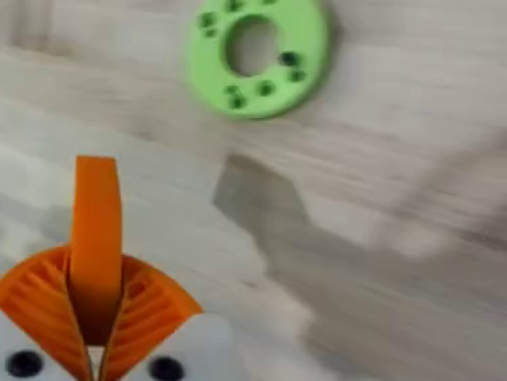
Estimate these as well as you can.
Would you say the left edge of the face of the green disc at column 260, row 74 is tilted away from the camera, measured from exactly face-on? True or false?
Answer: True
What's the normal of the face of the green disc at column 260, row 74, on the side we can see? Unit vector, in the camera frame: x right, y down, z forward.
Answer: [-0.30, 0.03, -0.95]
